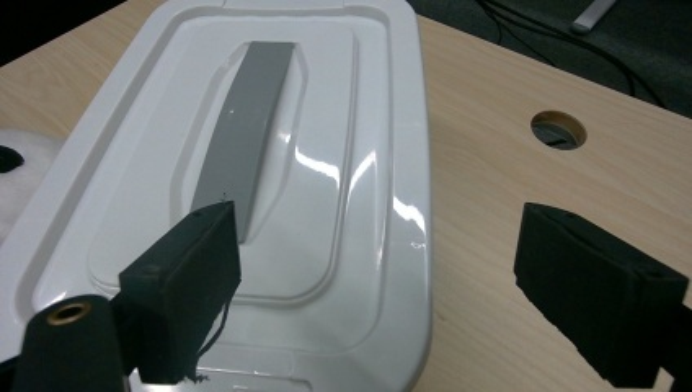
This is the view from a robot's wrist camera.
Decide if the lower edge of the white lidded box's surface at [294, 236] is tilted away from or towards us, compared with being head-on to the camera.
Towards us.
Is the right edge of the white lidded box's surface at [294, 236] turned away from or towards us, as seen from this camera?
Towards us.
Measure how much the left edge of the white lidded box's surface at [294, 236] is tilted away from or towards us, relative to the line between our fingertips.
Away from us by 5°.
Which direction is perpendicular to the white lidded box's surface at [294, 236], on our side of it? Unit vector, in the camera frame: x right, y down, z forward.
x=-0.07, y=-0.52, z=-0.85
